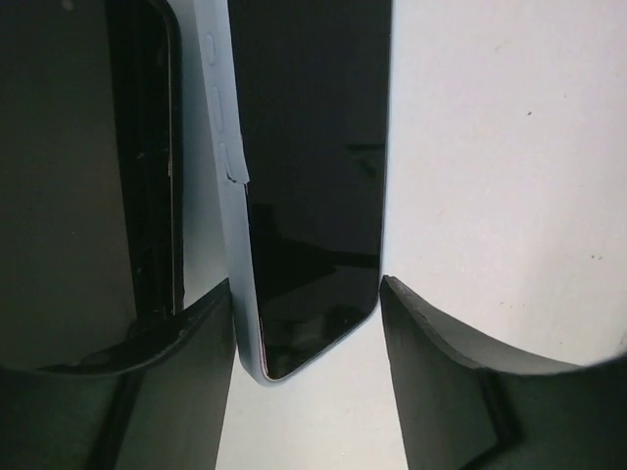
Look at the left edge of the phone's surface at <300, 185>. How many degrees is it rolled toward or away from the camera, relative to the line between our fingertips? toward the camera by 42°
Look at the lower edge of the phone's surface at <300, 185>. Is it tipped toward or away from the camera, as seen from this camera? away from the camera
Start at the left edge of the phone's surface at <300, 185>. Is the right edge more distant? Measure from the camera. yep
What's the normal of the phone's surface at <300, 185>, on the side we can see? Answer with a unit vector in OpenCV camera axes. [0.66, 0.20, -0.73]
